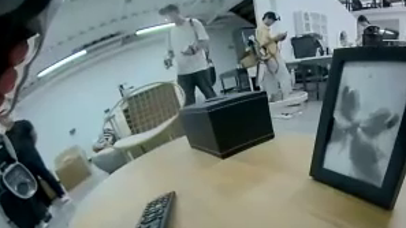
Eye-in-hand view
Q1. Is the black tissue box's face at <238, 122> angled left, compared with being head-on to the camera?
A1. no

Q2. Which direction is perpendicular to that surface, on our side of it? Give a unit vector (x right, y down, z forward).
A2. x=0.30, y=-0.03, z=-0.95

